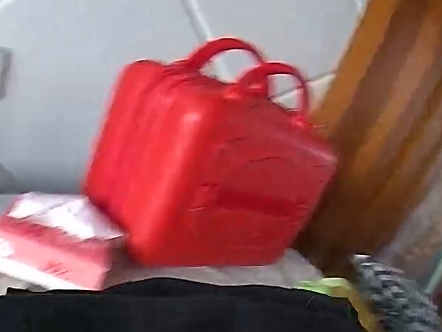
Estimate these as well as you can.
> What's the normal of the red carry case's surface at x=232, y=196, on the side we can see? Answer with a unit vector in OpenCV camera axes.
[0.61, 0.50, -0.62]
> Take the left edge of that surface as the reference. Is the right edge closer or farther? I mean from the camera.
farther
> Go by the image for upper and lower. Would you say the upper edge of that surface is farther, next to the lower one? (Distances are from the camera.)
no
